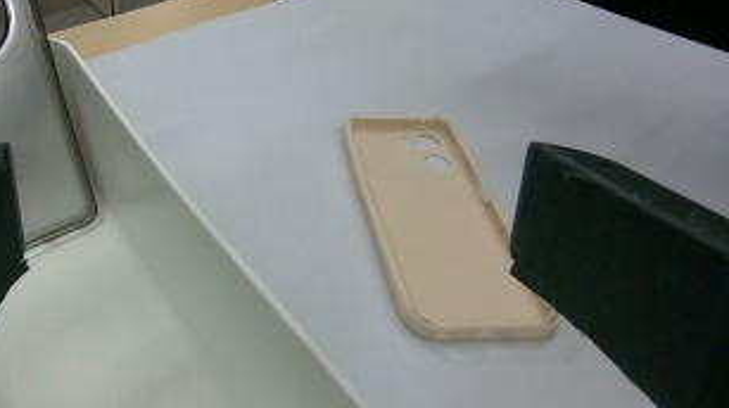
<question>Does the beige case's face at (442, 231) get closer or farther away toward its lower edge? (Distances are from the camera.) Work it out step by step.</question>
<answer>Normal (right, down, forward): (0.22, -0.68, -0.70)
Result: closer</answer>
